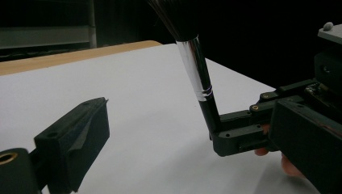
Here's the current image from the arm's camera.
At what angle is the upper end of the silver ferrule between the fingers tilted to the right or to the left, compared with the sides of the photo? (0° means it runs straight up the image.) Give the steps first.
Ends: upper (x=186, y=37); lower (x=207, y=100)
Result: 18 degrees left
